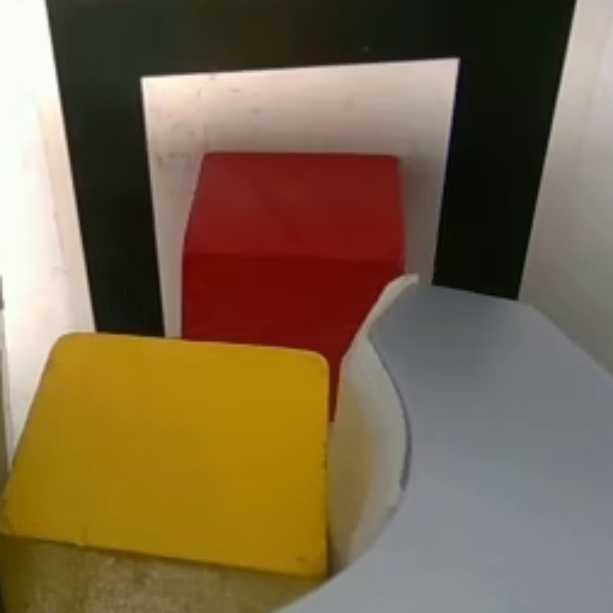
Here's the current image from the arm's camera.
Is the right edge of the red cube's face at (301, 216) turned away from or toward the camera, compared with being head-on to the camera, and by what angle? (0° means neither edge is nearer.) away from the camera by 7 degrees
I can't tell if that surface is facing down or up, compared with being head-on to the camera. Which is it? up
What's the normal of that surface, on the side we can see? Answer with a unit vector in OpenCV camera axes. (0.08, -0.77, -0.63)
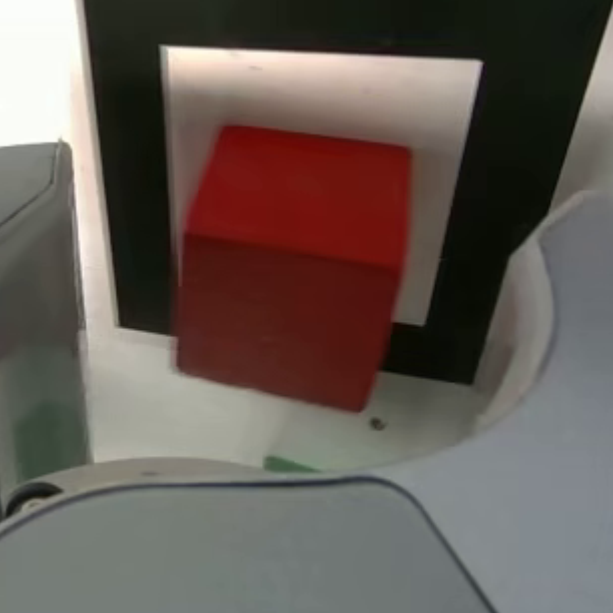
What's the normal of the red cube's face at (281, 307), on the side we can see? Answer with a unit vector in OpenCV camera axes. (-0.13, 0.67, -0.73)
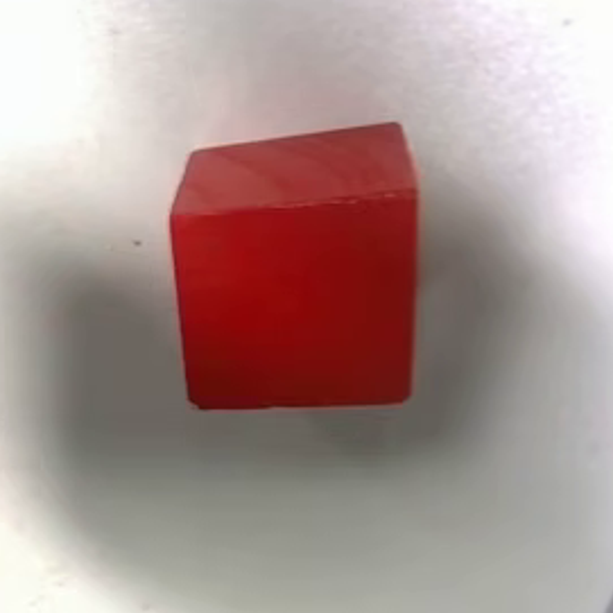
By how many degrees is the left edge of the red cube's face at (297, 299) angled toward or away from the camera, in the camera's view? toward the camera by 1 degree
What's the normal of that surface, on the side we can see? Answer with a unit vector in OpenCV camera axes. (0.02, 0.40, -0.92)
